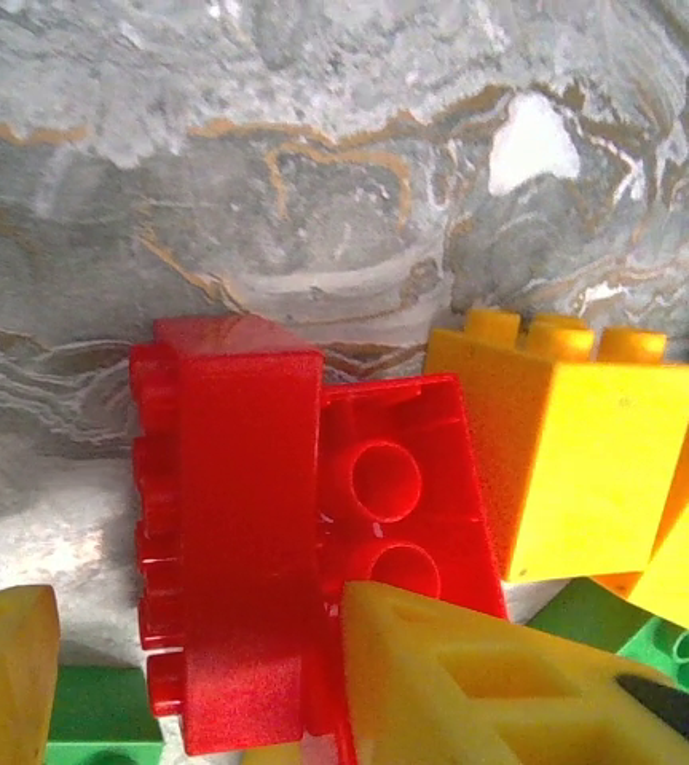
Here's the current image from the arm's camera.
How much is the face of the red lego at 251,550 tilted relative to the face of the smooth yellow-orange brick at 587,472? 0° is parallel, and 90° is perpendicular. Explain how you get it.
Normal (right, down, forward): (0.37, 0.27, -0.89)
Other normal: (0.46, 0.25, -0.85)
Result: 6 deg.
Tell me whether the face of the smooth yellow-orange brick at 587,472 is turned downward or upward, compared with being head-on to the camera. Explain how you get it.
Normal (right, down, forward): (0.46, 0.25, -0.85)
Result: Downward.
